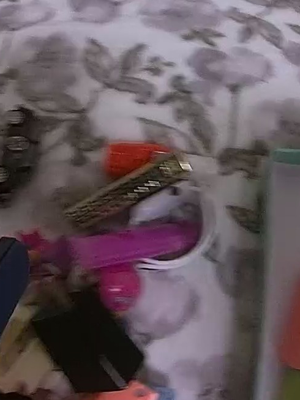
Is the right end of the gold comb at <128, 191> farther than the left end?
no
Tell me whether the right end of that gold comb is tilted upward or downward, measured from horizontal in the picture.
up
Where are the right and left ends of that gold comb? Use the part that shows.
<188, 159> and <69, 221>
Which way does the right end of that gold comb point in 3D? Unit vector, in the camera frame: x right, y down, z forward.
[0.88, -0.46, -0.13]
